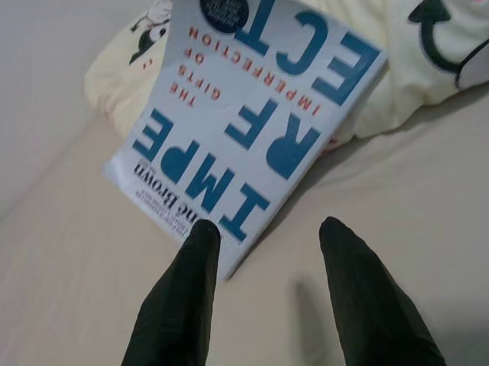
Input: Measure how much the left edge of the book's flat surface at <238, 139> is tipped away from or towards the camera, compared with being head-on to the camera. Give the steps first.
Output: Normal (right, down, forward): x=-0.40, y=0.05, z=-0.92
Result: Away by 25°
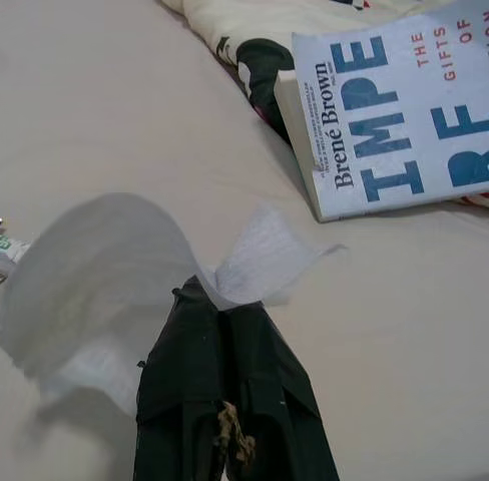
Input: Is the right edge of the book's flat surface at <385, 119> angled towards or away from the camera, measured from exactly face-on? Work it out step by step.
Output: Normal (right, down, forward): x=0.09, y=-0.14, z=-0.99
Result: Away
